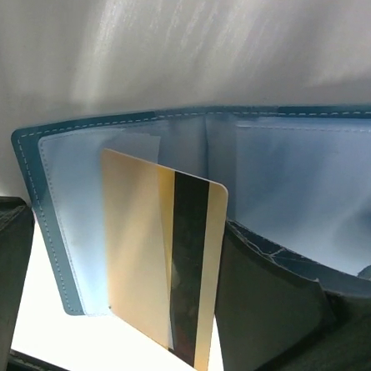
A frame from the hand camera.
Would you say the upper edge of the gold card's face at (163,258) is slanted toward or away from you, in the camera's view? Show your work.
Normal (right, down, forward): (-0.56, 0.28, -0.78)
Result: Toward me.
